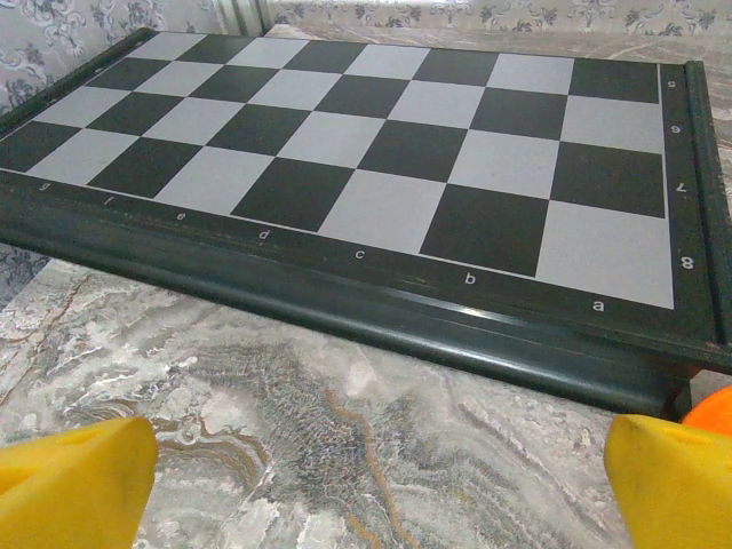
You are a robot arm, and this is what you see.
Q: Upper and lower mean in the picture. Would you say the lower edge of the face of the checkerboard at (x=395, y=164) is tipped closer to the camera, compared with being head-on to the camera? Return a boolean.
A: true
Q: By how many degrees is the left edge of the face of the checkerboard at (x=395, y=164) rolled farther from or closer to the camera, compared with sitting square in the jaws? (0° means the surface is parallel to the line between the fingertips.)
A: 5 degrees farther
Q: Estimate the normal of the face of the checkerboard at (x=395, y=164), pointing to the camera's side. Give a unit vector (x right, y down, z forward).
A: x=-0.10, y=-0.64, z=-0.76
